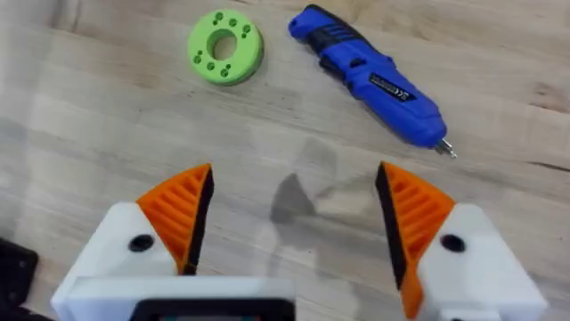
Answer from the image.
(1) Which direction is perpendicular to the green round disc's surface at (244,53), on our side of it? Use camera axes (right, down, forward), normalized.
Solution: (-0.17, -0.06, -0.98)
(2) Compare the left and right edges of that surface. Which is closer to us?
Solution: the right edge
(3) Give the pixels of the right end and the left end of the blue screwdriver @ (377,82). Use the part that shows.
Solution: (455,157) and (300,9)
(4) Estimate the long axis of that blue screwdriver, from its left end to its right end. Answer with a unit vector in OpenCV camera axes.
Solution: (0.65, 0.73, -0.20)
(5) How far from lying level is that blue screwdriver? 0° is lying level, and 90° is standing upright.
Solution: 3 deg
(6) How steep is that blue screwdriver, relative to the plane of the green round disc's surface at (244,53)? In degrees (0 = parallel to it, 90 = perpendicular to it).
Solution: 3 deg
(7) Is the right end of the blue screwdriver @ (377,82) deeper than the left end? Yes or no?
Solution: no
